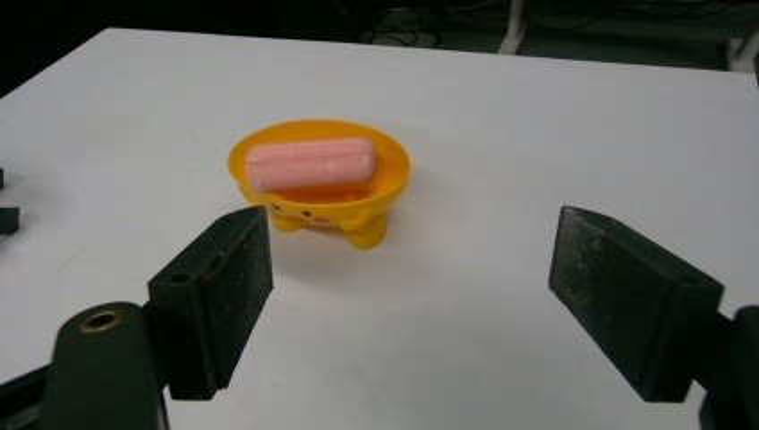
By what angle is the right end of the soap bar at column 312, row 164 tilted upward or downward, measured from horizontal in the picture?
Upward by 7 degrees.
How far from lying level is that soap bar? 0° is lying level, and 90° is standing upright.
2 degrees.
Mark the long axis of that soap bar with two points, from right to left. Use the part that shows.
column 374, row 156 and column 247, row 172
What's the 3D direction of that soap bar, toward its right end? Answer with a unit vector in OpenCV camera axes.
x=0.99, y=-0.11, z=-0.06
